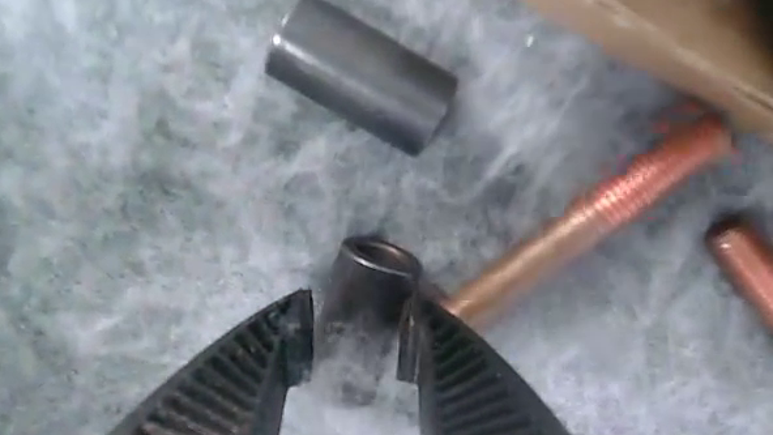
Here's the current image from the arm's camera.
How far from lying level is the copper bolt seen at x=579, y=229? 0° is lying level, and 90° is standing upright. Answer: 1 degree.
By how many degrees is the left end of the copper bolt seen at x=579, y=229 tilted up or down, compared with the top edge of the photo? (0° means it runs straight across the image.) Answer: 36 degrees down.
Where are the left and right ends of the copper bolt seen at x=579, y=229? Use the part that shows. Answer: x=453, y=319 and x=724, y=125
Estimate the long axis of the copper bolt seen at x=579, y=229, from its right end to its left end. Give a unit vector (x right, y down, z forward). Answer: x=-0.77, y=0.61, z=0.18
